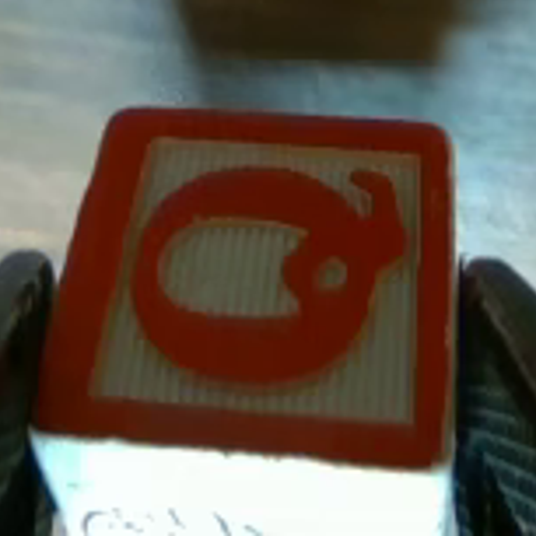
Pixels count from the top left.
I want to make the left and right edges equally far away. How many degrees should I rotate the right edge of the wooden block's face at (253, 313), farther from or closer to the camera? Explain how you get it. Normal (right, down, forward): (-0.06, -0.38, -0.92)
Result: Turn it farther from the camera by 4 deg
